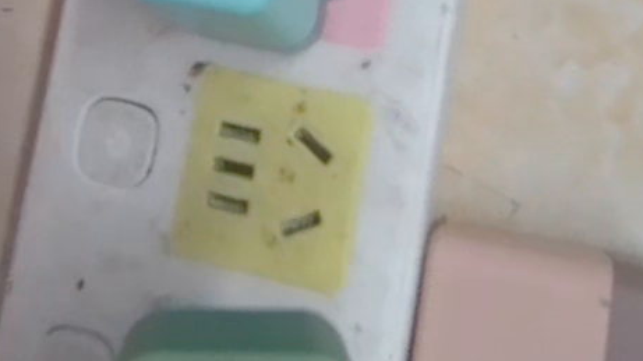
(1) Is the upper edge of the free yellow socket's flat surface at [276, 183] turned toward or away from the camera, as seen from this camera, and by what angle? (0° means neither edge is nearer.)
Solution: toward the camera by 3°
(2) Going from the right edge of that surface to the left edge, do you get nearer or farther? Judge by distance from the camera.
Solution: farther
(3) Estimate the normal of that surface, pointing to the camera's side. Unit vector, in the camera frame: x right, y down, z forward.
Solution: (-0.15, 0.04, -0.99)
